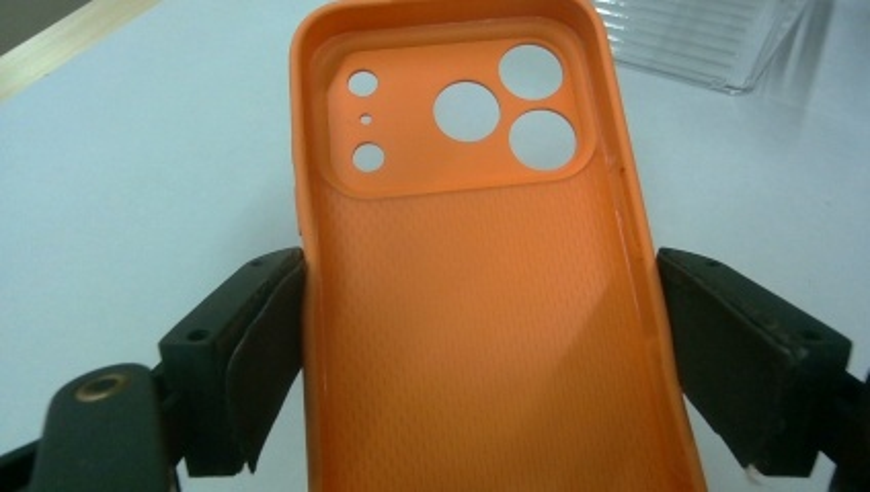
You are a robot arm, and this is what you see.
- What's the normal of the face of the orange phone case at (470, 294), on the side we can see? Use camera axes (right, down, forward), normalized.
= x=-0.01, y=-0.22, z=-0.98
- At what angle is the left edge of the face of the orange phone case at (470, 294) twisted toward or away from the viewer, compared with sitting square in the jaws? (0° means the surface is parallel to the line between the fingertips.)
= away by 1°
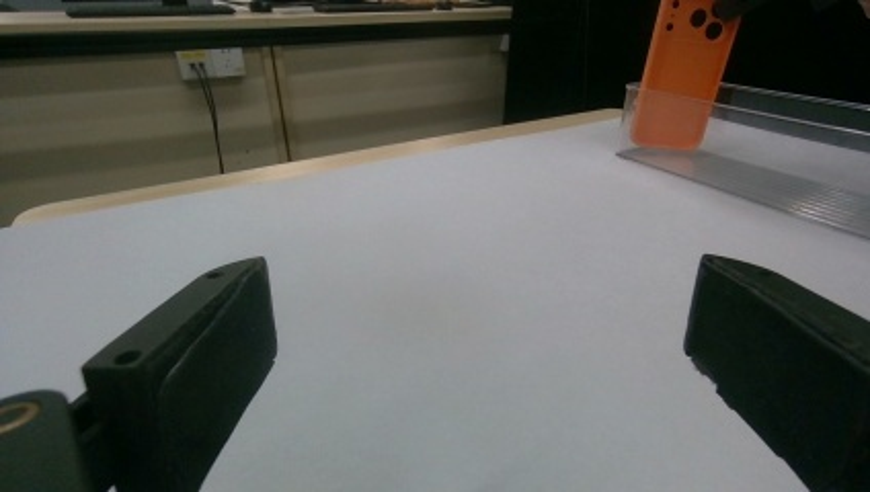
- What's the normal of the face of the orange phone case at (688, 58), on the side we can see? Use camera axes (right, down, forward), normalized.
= x=-0.28, y=0.38, z=-0.88
